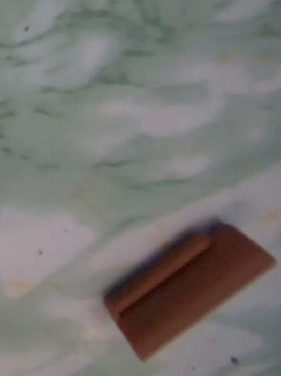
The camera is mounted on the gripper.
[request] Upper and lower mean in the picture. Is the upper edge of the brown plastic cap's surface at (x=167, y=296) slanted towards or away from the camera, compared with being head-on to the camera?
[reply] towards
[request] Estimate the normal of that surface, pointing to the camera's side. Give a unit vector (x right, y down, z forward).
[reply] (0.21, 0.12, -0.97)
